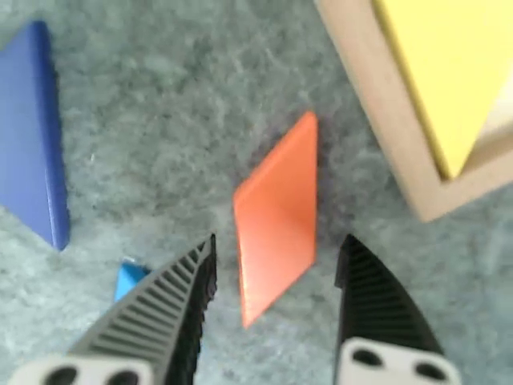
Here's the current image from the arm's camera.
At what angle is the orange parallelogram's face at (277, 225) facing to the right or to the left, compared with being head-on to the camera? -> Right by 7 deg
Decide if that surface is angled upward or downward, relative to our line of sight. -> Down
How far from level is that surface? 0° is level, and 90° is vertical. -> 3 deg
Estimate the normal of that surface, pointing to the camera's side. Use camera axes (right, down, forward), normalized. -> (0.06, 0.40, -0.92)
